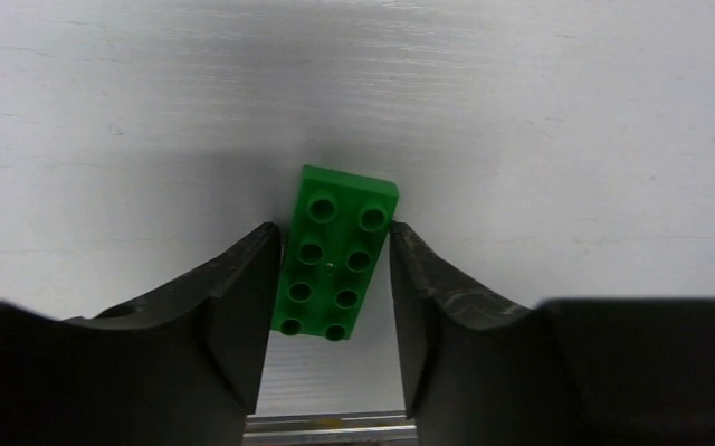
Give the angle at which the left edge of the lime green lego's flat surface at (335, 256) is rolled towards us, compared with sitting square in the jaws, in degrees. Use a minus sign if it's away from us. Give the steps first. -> Normal (right, down, forward): x=0.05, y=0.53, z=-0.85
Line between the fingertips: x=1.00, y=0.00, z=0.01
Result: 2
